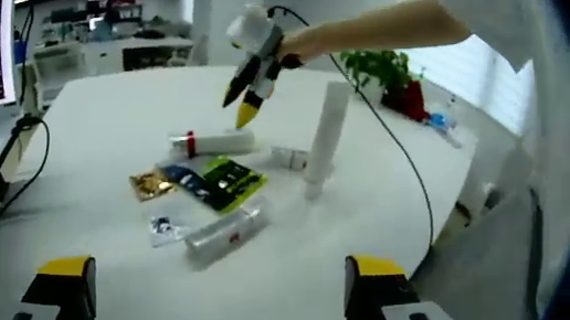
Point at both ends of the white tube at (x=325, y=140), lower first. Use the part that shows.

(x=307, y=198) and (x=339, y=81)

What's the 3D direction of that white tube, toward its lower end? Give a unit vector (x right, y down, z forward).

(-0.20, 0.85, 0.49)

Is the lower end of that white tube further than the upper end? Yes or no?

yes

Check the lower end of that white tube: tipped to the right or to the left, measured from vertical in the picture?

left

